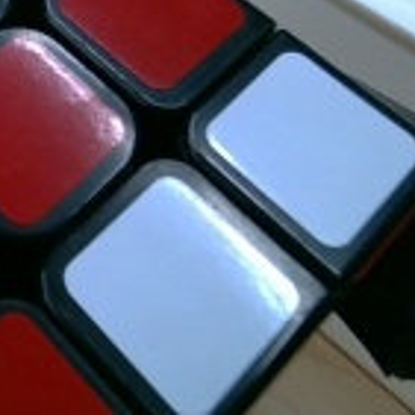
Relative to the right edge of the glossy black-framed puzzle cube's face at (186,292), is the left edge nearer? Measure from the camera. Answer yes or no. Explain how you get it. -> Normal (right, down, forward): [0.36, -0.29, -0.89]
Result: Yes.
